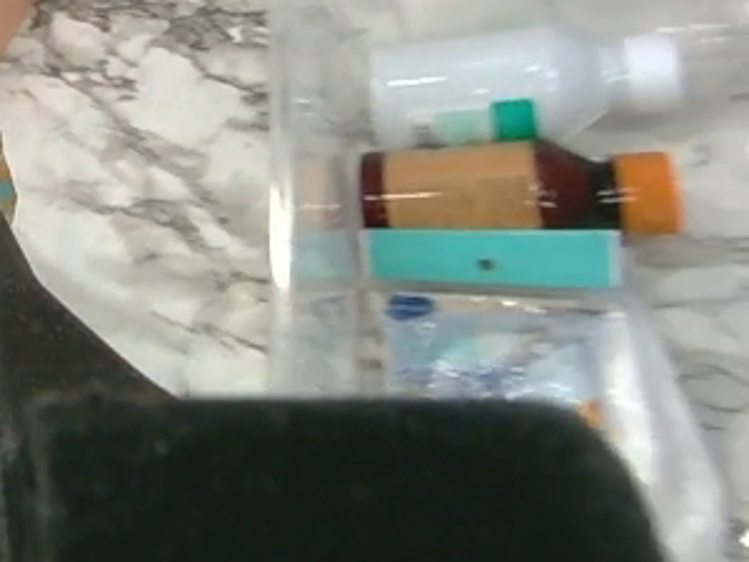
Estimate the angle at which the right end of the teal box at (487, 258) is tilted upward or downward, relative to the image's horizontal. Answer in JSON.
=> {"direction": "down", "degrees": 2}
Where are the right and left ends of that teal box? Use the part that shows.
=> (621, 264) and (366, 253)
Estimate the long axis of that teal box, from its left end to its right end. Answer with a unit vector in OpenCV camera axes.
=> [0.99, 0.02, -0.14]
